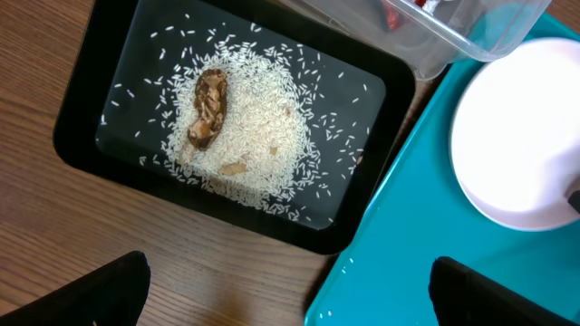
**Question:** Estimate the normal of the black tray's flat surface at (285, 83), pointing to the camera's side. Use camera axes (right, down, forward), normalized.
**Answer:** x=0.06, y=0.13, z=-0.99

